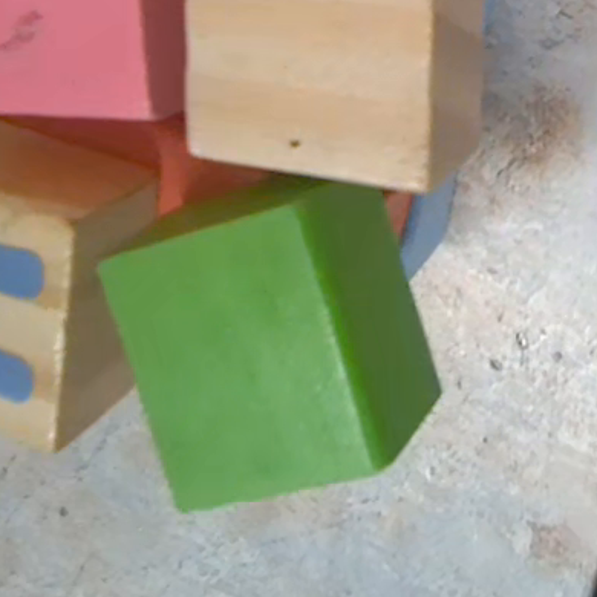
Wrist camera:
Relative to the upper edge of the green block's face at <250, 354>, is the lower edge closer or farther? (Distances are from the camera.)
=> Farther.
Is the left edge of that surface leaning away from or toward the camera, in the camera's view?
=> Away.
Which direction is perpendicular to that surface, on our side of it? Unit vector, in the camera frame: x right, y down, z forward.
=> x=-0.49, y=0.44, z=-0.75
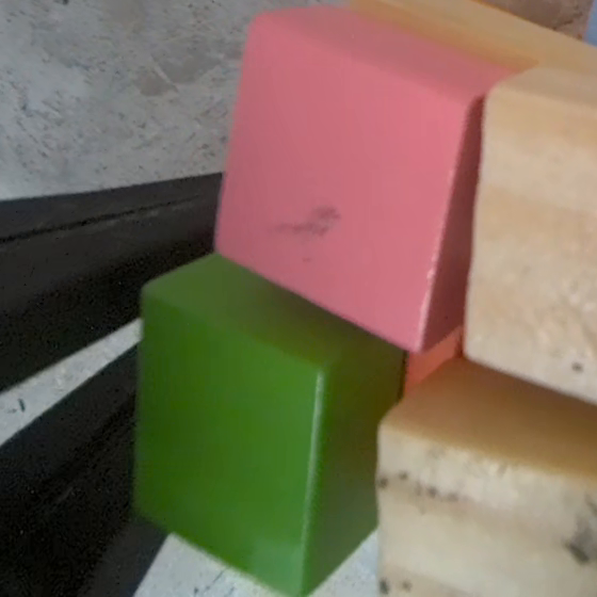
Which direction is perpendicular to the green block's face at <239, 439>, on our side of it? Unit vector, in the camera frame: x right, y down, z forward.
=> x=-0.70, y=0.35, z=-0.62
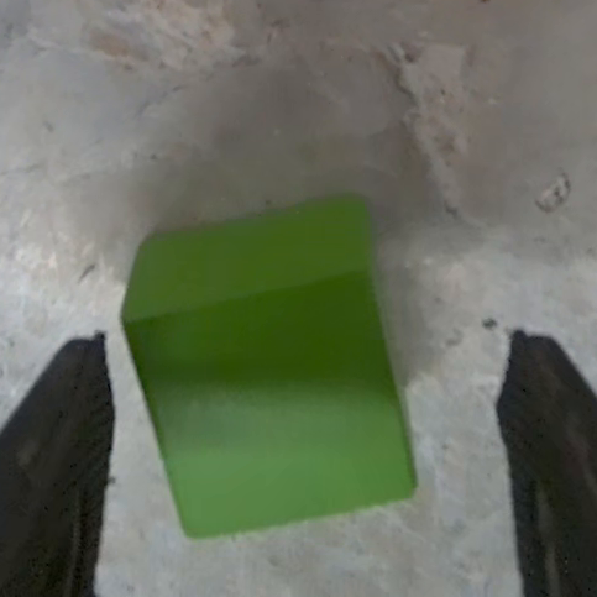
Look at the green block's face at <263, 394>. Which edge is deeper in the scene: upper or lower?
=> Lower.
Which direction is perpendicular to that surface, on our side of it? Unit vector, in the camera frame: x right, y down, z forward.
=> x=0.05, y=0.57, z=-0.82
